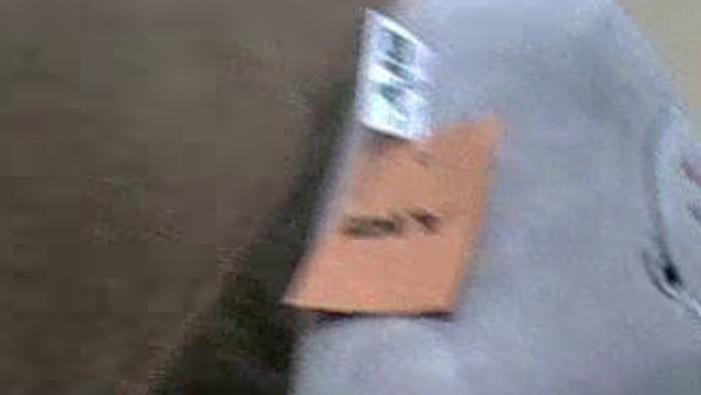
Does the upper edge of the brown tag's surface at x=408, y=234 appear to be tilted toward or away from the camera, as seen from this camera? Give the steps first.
Normal (right, down, forward): (-0.35, -0.62, -0.70)
Result: away
